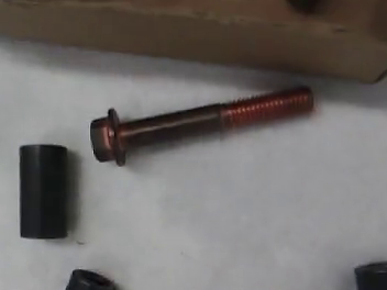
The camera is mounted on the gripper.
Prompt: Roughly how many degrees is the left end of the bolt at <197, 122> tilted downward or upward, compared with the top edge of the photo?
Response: 11° down

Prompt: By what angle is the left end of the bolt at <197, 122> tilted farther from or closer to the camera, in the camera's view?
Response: 2° closer

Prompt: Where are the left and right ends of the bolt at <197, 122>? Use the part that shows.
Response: <92, 143> and <313, 98>

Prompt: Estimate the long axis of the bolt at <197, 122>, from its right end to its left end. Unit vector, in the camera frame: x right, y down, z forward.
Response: (-0.98, 0.18, -0.02)

